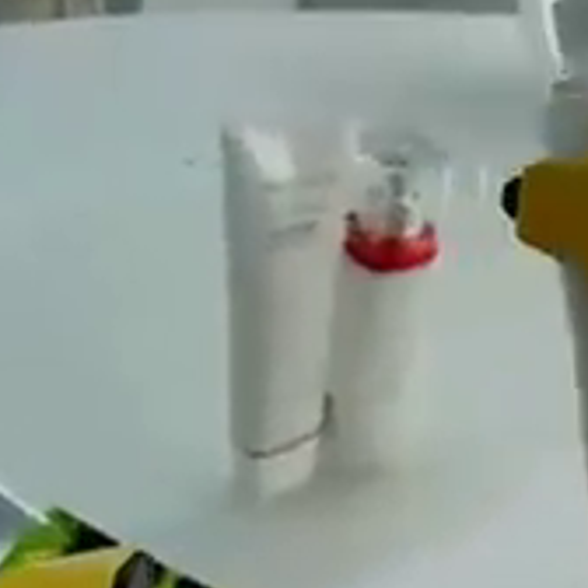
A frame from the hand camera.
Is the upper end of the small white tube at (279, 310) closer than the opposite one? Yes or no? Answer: Yes.
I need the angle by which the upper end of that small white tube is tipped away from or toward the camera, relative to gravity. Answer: Away from the camera by 1°.
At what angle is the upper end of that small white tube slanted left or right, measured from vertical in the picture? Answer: Right by 3°.
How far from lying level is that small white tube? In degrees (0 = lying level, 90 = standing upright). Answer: 88°.
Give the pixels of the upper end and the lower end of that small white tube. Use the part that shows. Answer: (291, 124) and (275, 496)
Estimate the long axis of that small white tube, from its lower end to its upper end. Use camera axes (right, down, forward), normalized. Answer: [0.05, -0.84, -0.54]
